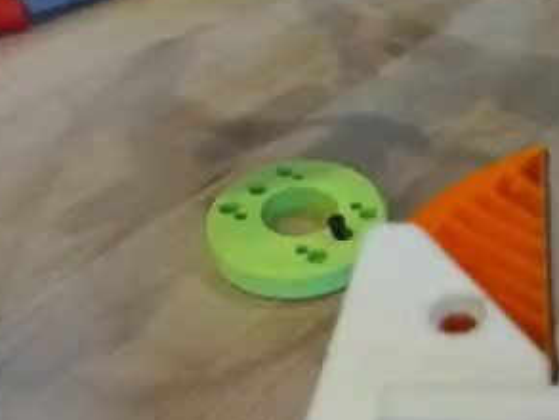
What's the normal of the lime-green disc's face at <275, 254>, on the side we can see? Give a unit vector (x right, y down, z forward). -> (-0.08, -0.73, -0.68)
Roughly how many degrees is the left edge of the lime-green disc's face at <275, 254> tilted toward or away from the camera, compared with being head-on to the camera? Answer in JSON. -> {"direction": "away", "degrees": 7}
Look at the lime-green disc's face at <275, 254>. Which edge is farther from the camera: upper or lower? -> the upper edge
